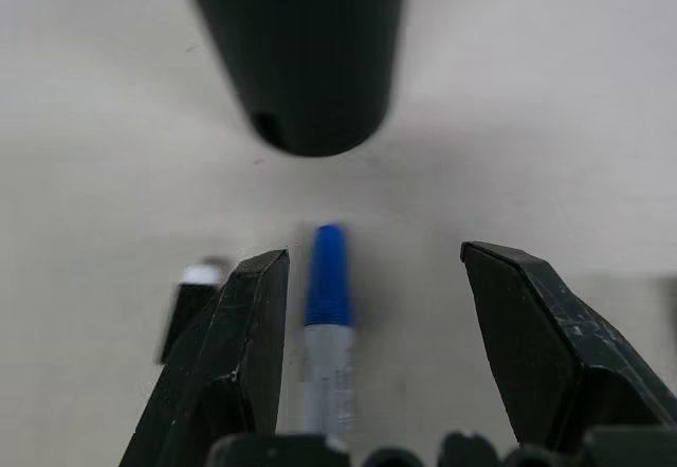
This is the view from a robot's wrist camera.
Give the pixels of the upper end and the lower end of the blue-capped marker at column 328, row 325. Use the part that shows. column 329, row 225 and column 327, row 436
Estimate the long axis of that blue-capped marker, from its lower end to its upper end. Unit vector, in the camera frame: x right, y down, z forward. (0.00, -0.89, 0.46)
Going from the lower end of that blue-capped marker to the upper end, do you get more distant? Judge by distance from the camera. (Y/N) Y
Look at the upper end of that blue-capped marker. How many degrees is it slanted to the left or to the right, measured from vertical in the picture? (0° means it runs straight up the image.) 0°
